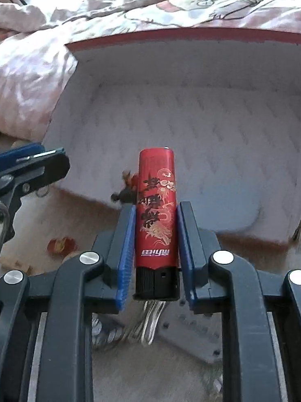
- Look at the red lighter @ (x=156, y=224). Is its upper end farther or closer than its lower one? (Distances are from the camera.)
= farther
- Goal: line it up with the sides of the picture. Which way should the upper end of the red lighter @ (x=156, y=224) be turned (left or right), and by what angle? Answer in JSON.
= {"turn": "none", "degrees": 0}
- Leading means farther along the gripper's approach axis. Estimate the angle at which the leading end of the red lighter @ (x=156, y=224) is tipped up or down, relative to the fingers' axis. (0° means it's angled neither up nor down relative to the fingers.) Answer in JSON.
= {"direction": "up", "degrees": 34}
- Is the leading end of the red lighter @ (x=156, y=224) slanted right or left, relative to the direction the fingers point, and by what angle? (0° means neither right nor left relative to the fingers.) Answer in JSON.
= {"direction": "left", "degrees": 1}
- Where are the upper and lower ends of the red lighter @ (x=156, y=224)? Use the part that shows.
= (x=155, y=148) and (x=157, y=300)
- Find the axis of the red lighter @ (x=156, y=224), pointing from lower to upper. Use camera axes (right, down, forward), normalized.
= x=0.01, y=-0.88, z=0.48
